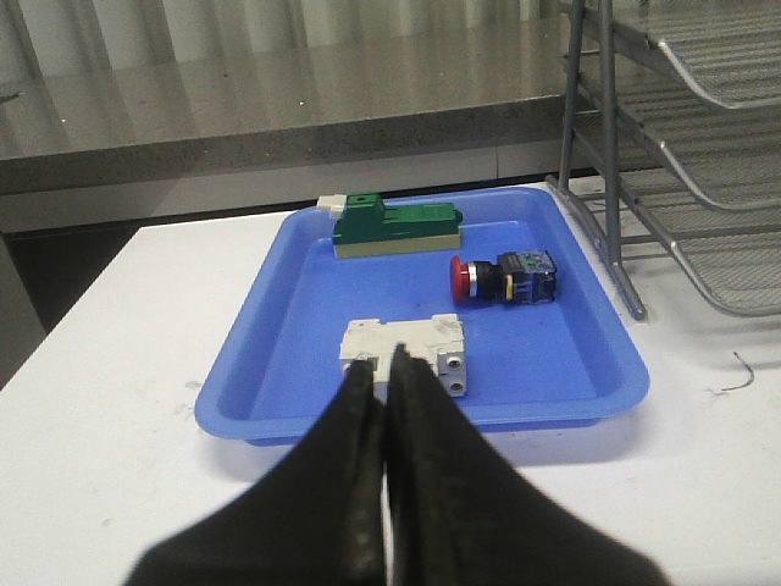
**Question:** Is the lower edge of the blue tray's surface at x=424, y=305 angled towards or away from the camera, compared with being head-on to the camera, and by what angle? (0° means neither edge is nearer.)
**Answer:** towards the camera by 58 degrees

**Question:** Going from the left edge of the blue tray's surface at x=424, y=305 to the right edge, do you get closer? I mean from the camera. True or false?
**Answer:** true

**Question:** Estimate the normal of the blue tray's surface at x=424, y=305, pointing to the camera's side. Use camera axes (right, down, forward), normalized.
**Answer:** x=-0.12, y=-0.85, z=-0.51

